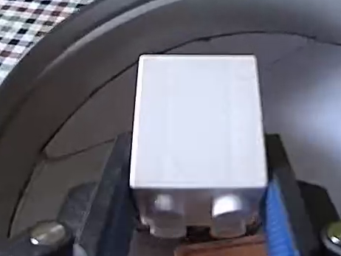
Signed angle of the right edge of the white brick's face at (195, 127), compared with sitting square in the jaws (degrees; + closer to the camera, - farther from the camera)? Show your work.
Normal (right, down, forward): [-0.05, -0.48, -0.87]
Line between the fingertips: [1.00, 0.01, -0.04]
Result: 1

